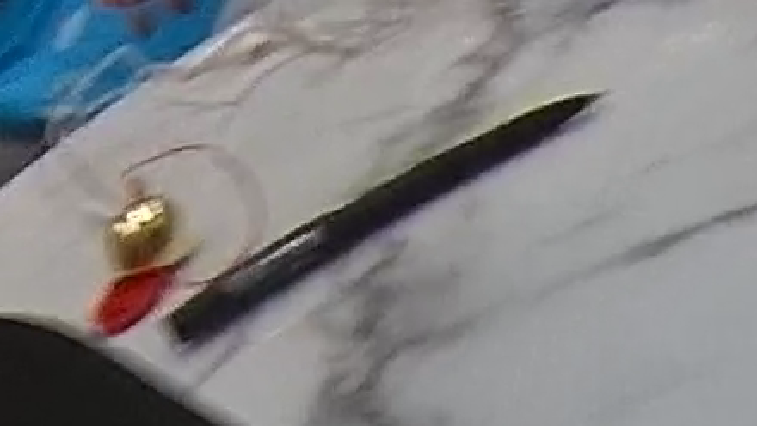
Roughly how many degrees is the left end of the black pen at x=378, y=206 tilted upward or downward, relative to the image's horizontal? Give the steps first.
Ends: left x=172, y=334; right x=595, y=98
Result: 29° down.
